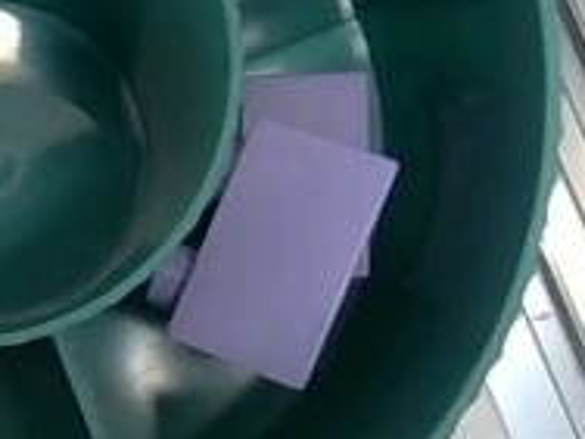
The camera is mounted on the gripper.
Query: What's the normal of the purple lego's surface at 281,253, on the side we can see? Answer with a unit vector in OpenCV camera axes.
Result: [0.16, -0.11, -0.98]
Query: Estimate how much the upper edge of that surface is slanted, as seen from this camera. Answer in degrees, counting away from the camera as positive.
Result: 5
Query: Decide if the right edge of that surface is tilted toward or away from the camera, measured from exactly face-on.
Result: Away
